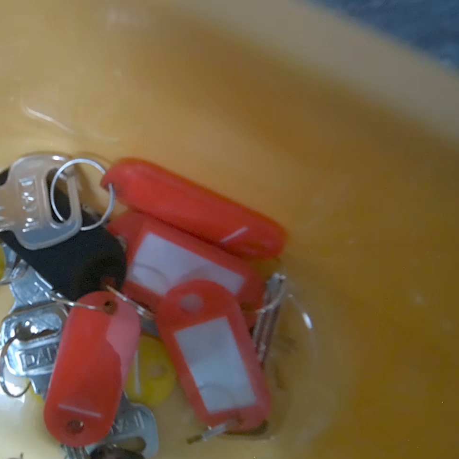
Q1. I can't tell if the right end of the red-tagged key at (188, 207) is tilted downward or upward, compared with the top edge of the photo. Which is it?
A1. Downward

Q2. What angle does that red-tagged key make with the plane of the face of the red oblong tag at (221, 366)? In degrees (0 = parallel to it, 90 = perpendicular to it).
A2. 4°

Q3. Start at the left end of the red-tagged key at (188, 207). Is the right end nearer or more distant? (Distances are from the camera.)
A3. More distant

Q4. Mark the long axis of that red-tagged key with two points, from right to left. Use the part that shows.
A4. (282, 250) and (106, 169)

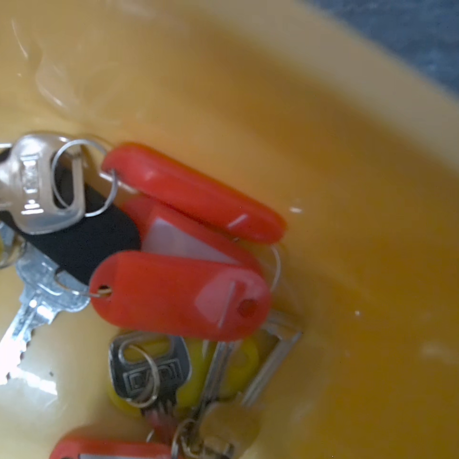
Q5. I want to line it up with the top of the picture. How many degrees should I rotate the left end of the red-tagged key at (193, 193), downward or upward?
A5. Turn it 27° downward

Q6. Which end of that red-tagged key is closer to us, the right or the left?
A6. The left end

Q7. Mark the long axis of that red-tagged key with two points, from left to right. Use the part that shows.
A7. (107, 148) and (281, 238)

